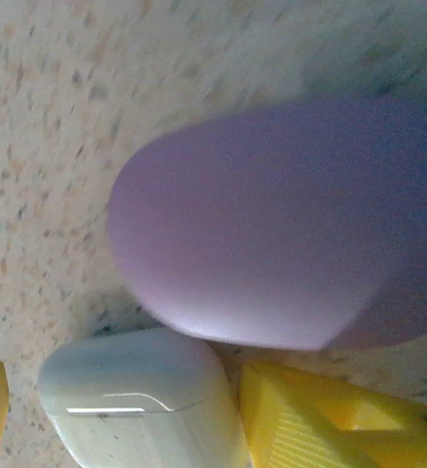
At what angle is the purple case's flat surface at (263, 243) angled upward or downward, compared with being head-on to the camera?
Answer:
18° down.
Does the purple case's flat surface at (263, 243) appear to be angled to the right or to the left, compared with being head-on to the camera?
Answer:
Left.
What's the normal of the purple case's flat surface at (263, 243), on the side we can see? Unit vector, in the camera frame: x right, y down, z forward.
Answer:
(-0.33, 0.28, -0.90)
